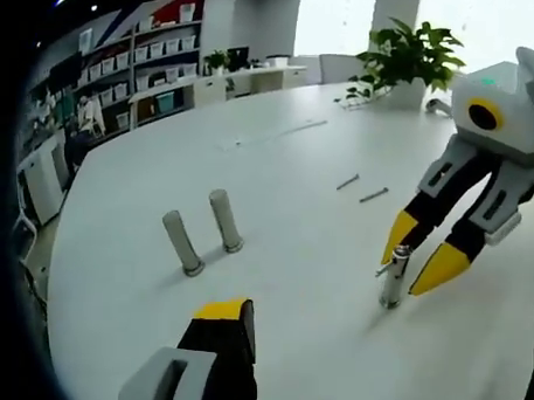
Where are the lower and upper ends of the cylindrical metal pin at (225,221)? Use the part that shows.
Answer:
(236,251) and (216,189)
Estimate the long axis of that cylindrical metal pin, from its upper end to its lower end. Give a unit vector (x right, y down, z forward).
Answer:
x=0.16, y=0.84, z=0.52
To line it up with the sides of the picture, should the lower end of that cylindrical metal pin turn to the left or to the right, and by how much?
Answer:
turn it left by 18°
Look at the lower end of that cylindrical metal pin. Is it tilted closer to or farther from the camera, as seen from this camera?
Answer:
farther
